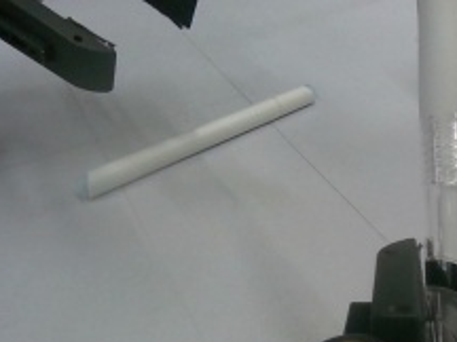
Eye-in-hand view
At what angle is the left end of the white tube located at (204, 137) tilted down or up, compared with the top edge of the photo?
down by 23°
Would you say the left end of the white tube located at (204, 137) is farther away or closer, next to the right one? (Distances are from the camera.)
closer
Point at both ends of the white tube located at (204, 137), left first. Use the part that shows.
(81, 188) and (312, 92)
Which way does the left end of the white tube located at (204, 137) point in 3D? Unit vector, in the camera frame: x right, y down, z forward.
[-0.86, 0.44, -0.26]
